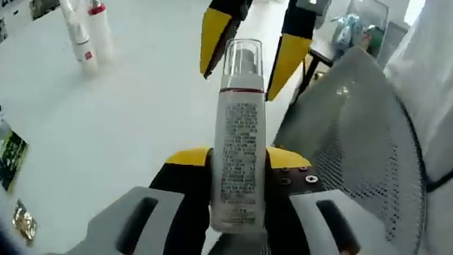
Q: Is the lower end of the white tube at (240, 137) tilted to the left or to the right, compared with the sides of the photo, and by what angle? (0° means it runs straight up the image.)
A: To the left by 2 degrees
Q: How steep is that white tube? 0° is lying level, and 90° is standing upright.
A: 23 degrees
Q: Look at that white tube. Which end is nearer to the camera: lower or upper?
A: The lower end
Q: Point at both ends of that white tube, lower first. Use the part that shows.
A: (236, 233) and (242, 39)
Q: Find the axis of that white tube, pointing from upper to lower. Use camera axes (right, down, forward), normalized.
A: (-0.06, 0.97, -0.23)
